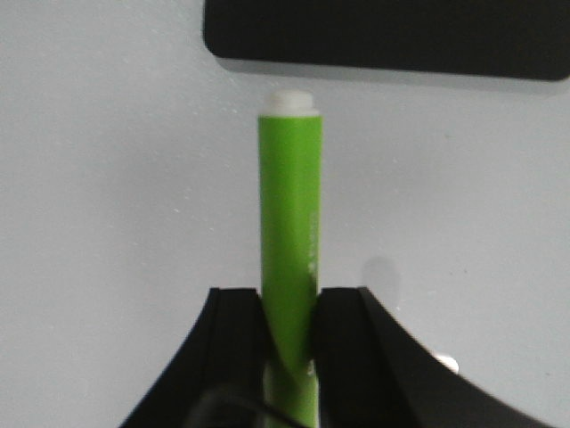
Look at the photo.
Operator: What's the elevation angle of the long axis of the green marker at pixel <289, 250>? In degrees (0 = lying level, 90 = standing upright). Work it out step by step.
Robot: Ends: upper <288, 90>; lower <291, 426>
Axis, lower to upper (right, down, forward): (-0.01, -0.97, -0.23)
Up: (-0.11, 0.06, -0.99)
Result: 10 deg
